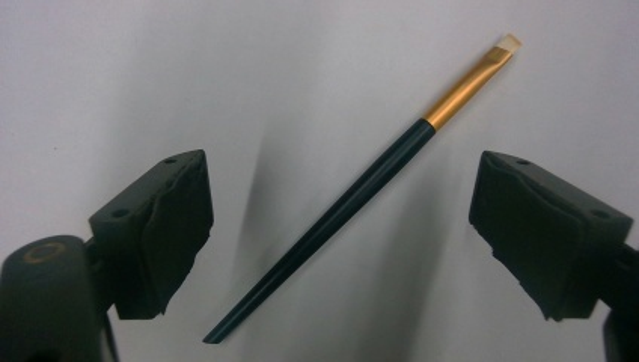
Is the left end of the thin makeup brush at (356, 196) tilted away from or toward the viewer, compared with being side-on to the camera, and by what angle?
5 degrees away from the viewer
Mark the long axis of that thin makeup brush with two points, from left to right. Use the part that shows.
(207, 344) and (515, 38)
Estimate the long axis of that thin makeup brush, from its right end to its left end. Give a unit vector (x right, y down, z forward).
[-0.70, 0.71, 0.10]
